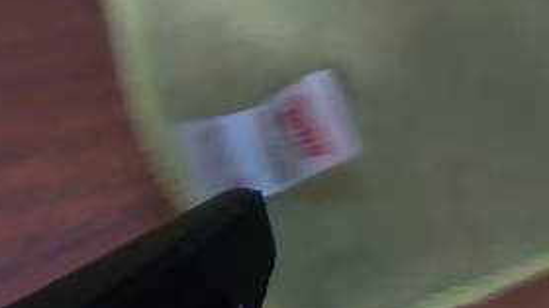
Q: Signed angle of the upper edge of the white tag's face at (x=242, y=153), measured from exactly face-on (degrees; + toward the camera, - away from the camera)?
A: -5
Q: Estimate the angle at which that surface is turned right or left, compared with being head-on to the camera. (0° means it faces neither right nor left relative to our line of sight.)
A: Left by 10 degrees
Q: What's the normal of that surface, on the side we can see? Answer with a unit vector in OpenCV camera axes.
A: [-0.14, -0.08, -0.99]
